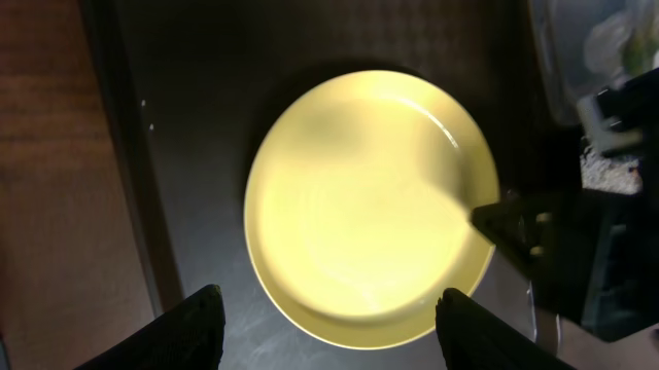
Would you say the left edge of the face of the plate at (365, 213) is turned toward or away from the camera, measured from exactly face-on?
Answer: toward
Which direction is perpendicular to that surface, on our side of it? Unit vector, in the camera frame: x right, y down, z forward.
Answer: [0.29, 0.06, -0.96]
